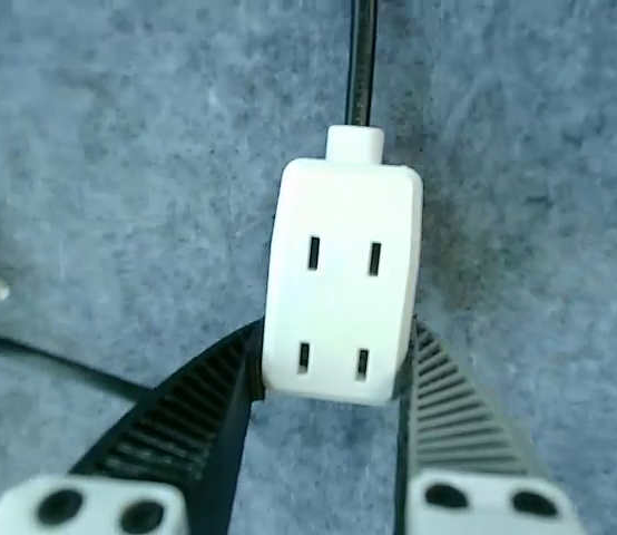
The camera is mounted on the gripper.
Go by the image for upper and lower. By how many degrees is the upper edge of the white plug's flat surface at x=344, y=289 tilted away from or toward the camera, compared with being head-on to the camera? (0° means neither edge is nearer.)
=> Toward by 7 degrees.
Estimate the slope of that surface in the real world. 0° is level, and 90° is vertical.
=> 18 degrees.
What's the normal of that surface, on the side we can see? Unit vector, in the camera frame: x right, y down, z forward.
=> [-0.15, 0.08, -0.99]
